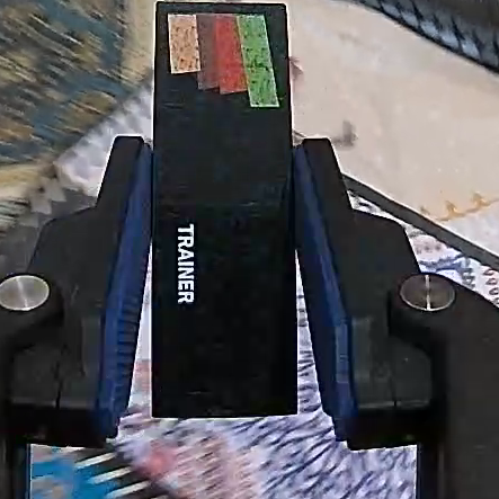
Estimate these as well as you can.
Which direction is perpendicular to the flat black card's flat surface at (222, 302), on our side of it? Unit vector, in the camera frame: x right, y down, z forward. [0.11, -0.02, -0.99]
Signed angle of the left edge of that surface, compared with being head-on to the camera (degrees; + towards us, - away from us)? 4
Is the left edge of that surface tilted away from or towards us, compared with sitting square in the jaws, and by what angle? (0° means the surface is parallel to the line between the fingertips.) 3 deg towards us
